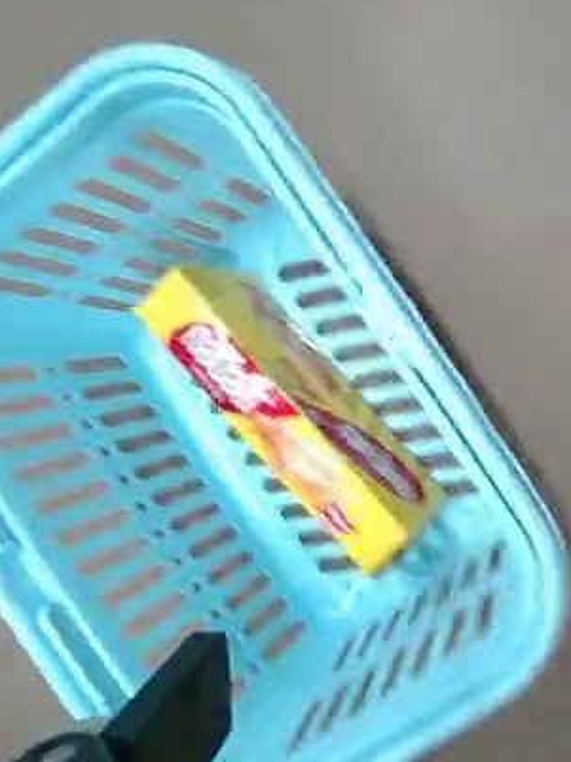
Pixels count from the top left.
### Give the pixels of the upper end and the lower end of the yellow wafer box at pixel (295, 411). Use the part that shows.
(174, 268) and (409, 544)

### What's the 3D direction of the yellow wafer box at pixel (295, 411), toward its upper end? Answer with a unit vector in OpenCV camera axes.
[-0.62, -0.75, 0.23]

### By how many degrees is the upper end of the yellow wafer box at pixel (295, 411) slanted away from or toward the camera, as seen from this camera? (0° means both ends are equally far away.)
11 deg away from the camera

